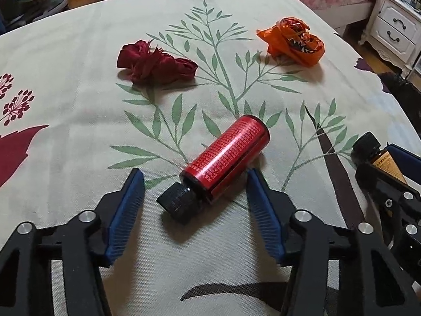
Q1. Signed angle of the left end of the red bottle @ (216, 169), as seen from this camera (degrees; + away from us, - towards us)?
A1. -20

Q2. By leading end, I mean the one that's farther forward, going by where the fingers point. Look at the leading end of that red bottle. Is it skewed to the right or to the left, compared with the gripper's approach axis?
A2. right

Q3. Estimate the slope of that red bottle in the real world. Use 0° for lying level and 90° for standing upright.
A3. 4 degrees

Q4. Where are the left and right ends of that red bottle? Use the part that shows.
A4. (168, 214) and (262, 122)

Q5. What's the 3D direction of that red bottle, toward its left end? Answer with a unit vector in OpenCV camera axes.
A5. x=-0.69, y=0.65, z=-0.32

